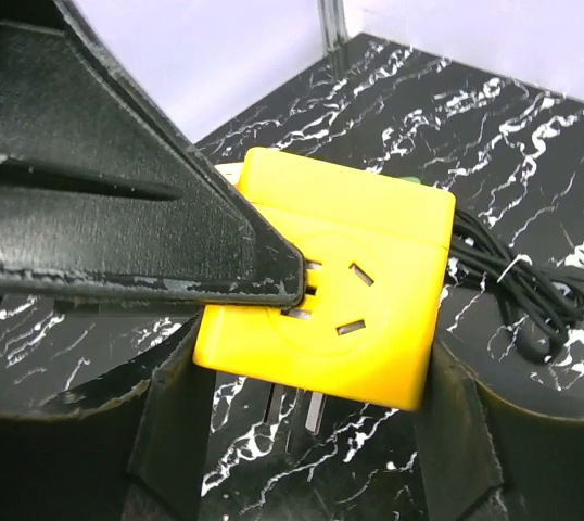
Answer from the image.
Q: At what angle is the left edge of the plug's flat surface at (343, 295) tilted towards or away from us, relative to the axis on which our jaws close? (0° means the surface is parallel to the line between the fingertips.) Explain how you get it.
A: Normal (right, down, forward): (-0.02, -0.15, -0.99)
Line between the fingertips: (1.00, -0.01, -0.06)
Result: 2° towards
